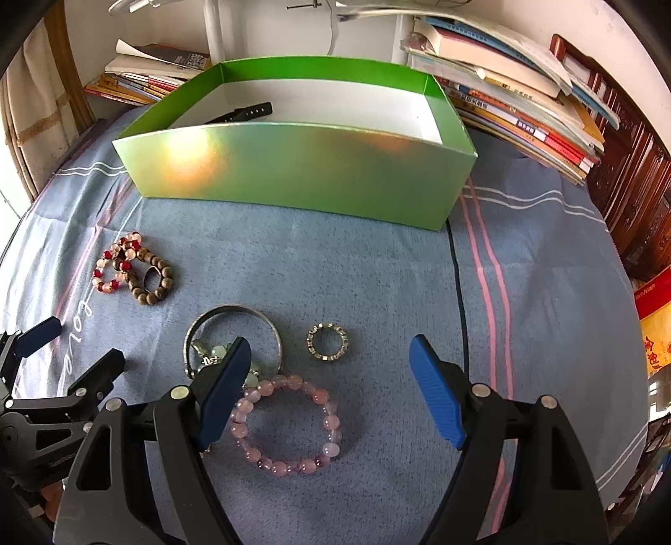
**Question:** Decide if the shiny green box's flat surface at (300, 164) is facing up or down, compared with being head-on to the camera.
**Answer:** Down

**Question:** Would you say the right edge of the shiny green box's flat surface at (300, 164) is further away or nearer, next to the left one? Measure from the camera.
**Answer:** Nearer

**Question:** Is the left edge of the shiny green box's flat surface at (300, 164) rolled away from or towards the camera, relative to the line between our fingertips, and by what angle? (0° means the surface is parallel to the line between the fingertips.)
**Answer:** 9° away from the camera

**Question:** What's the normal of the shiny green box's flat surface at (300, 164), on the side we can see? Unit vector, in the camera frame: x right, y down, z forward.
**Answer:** [-0.16, 0.86, -0.48]

